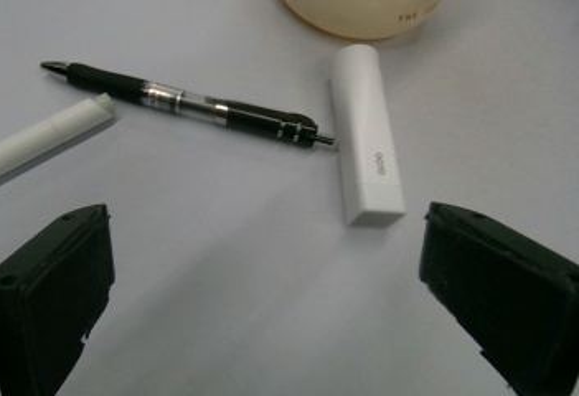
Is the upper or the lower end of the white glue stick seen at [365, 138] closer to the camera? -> lower
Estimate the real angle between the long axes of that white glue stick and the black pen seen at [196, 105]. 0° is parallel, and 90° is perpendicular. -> 77°
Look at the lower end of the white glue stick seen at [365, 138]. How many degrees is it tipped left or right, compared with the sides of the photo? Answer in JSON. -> {"direction": "right", "degrees": 8}
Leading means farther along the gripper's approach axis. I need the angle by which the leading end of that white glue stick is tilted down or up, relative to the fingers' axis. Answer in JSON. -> {"direction": "up", "degrees": 49}
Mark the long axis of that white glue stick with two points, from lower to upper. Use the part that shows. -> [377, 227] and [351, 45]
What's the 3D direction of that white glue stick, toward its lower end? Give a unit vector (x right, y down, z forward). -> (0.04, 0.92, -0.40)
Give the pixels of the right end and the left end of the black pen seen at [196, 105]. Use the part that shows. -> [335, 139] and [41, 68]
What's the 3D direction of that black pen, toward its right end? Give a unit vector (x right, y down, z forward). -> (0.96, 0.25, 0.11)
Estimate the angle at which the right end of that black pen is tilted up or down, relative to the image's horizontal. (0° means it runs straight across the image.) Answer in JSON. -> {"direction": "down", "degrees": 14}
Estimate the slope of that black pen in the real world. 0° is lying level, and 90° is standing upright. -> 0°
